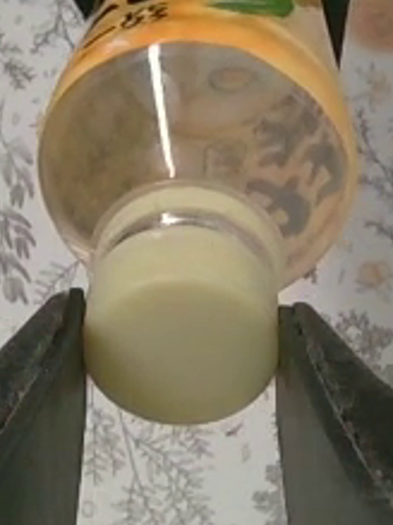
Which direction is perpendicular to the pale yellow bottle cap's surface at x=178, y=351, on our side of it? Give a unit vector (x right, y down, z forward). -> [0.03, 0.50, -0.87]
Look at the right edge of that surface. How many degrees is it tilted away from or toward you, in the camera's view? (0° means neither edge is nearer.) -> 1° away
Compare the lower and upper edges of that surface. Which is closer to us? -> Upper
